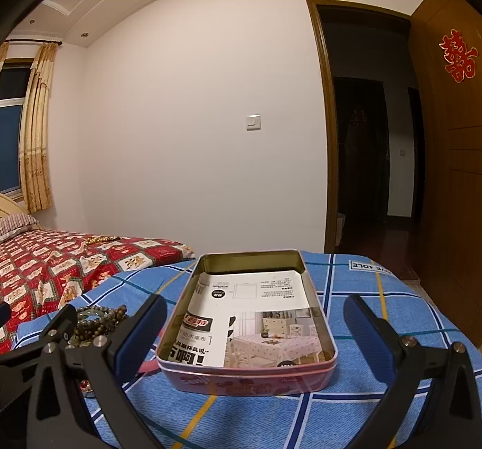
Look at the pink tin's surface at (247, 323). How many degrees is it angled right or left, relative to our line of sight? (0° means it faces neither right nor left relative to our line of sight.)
5 degrees left

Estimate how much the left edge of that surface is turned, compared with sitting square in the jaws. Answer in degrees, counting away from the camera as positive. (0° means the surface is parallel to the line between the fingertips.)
3

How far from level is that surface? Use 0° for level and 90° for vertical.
1 degree

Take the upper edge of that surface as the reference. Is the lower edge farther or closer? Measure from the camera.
Closer

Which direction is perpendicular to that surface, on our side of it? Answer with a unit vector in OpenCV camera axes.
(-0.07, -0.94, -0.33)

